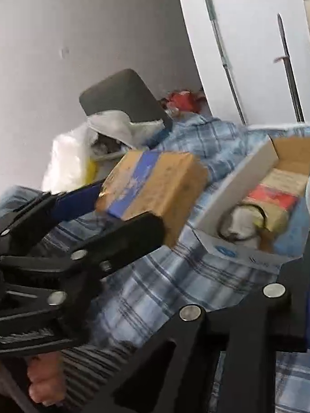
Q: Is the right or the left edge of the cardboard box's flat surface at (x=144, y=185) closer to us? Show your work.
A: Normal (right, down, forward): (-0.63, -0.53, -0.57)
Result: right
